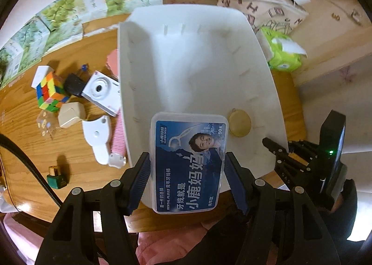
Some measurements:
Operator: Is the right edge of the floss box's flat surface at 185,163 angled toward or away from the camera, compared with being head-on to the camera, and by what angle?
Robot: Away by 10°
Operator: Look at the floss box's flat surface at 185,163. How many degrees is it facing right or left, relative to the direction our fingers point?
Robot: Right by 9°
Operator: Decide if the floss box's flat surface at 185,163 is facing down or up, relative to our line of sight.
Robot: Down
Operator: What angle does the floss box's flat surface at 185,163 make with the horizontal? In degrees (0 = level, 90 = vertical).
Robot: 9°
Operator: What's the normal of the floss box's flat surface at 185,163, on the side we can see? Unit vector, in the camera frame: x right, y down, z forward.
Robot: x=0.17, y=0.13, z=-0.98
